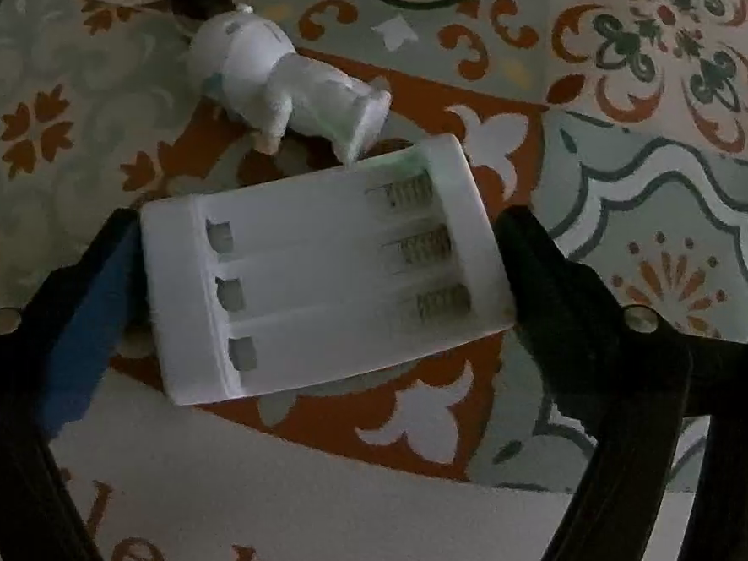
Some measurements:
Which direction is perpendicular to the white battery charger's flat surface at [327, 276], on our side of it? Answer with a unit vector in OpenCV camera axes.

(0.05, -0.13, -0.99)

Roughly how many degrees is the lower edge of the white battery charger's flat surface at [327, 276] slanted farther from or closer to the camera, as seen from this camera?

8 degrees closer to the camera.

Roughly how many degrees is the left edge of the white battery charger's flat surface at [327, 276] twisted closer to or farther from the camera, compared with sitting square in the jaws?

3 degrees farther from the camera.

